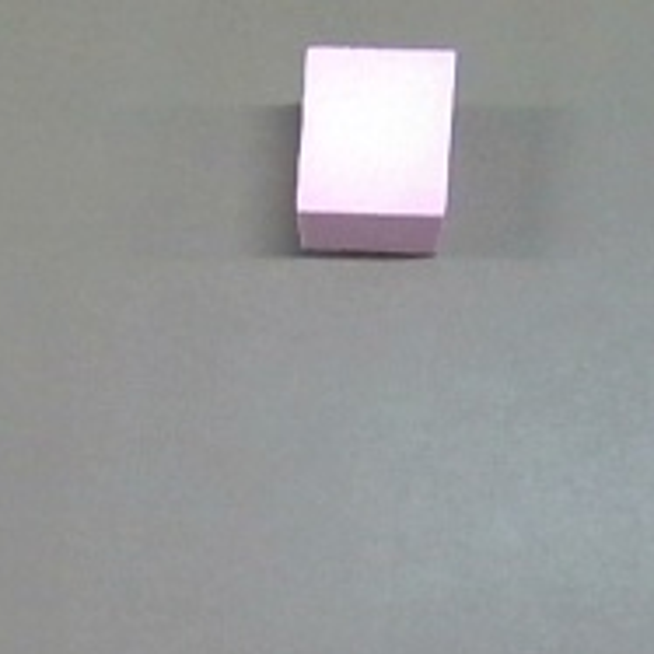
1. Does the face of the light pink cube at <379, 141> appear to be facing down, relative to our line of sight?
No.
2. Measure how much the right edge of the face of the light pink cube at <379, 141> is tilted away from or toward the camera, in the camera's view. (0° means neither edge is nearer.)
1 degree toward.
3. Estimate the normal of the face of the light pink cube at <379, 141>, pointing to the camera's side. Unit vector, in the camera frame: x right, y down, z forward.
(-0.05, -0.15, -0.99)
